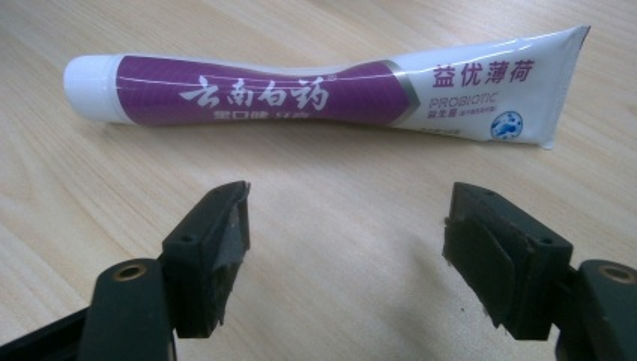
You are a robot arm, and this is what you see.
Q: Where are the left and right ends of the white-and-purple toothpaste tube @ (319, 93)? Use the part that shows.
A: (66, 94) and (574, 94)
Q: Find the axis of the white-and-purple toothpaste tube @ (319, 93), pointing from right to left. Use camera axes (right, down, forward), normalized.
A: x=-1.00, y=0.00, z=0.01
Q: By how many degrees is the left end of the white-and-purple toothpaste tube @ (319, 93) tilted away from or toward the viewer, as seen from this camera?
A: 1° away
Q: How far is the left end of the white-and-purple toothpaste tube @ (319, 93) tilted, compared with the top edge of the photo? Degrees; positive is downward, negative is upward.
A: 0
